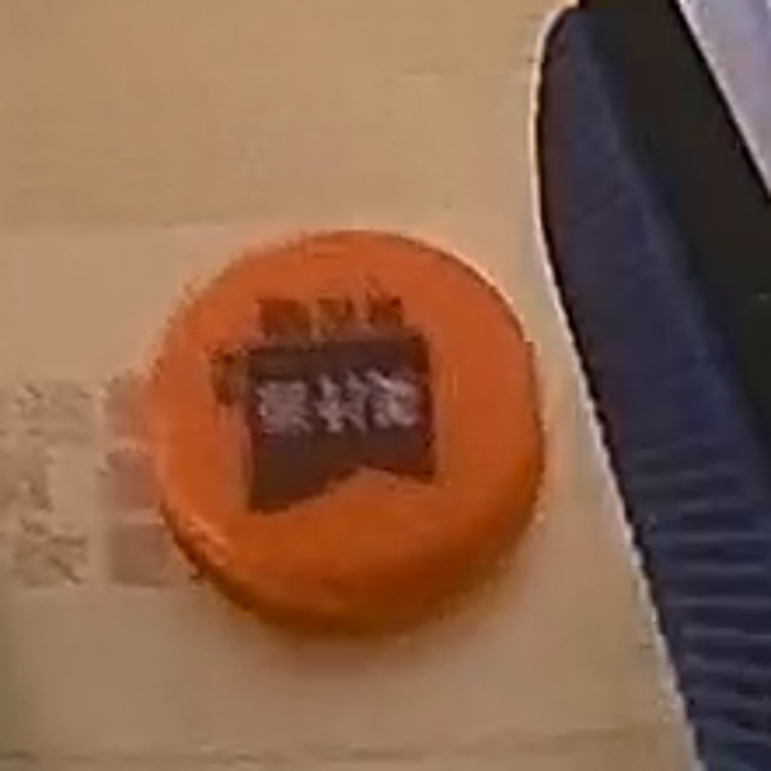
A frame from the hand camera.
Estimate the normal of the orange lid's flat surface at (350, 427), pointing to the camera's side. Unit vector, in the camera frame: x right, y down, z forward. x=-0.06, y=-0.37, z=-0.93
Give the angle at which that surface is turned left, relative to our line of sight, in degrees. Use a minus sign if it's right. 4
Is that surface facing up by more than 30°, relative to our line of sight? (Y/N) N
